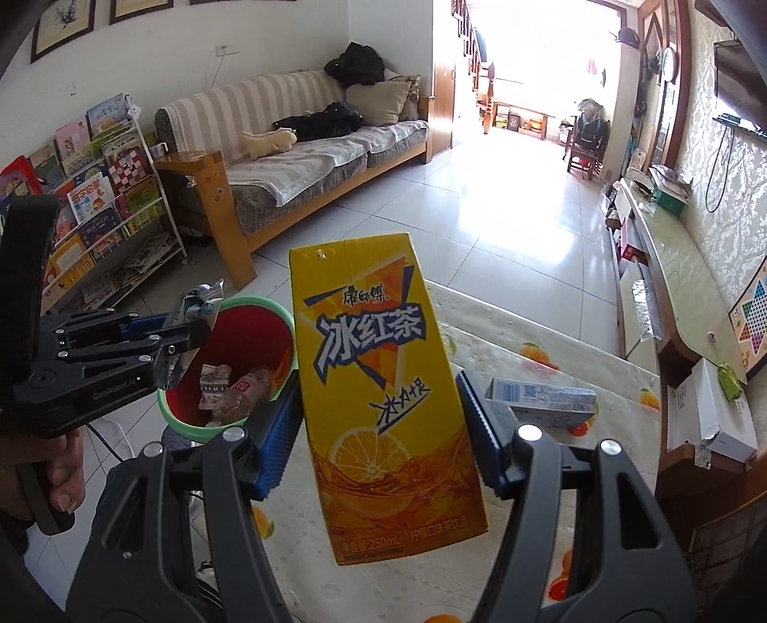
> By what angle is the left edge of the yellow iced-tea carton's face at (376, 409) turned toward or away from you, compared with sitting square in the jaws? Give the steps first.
Normal (right, down, forward): [0.00, -0.42, -0.91]
Line between the fingertips: [1.00, 0.00, 0.01]
Result: 0 degrees
